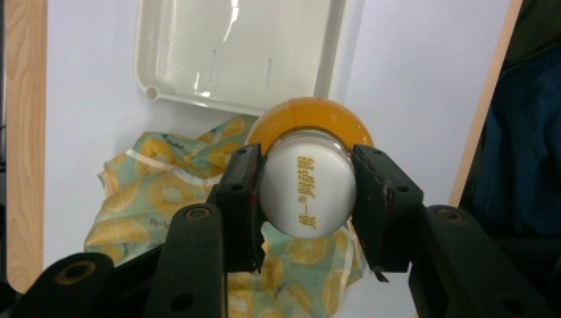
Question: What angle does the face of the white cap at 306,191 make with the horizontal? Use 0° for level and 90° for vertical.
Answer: 2°.

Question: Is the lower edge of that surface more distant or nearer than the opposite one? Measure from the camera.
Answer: More distant.

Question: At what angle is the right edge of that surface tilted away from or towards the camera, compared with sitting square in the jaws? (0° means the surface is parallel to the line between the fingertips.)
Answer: Towards the camera by 4°.

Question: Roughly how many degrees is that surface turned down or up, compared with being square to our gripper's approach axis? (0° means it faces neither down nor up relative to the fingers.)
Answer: Up by 5°.

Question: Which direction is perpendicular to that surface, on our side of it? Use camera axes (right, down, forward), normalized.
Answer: [-0.07, 0.21, -0.98]

